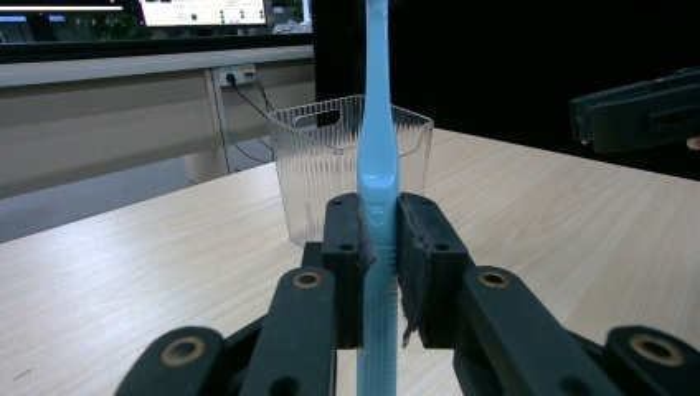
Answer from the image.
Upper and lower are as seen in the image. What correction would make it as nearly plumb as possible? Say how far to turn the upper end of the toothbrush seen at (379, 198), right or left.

turn it right by 1 degree

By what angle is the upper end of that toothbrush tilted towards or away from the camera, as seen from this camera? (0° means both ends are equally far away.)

towards by 5 degrees

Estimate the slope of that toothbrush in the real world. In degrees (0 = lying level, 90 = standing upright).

68 degrees

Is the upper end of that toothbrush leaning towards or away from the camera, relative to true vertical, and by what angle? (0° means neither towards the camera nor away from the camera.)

away by 22 degrees

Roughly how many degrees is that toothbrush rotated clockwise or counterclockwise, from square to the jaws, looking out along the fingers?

counterclockwise by 1 degree

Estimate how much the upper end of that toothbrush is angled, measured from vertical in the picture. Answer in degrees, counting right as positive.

0

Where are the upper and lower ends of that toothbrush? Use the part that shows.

(377, 0) and (379, 395)

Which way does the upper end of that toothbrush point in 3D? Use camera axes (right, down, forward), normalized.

x=-0.01, y=-1.00, z=-0.07

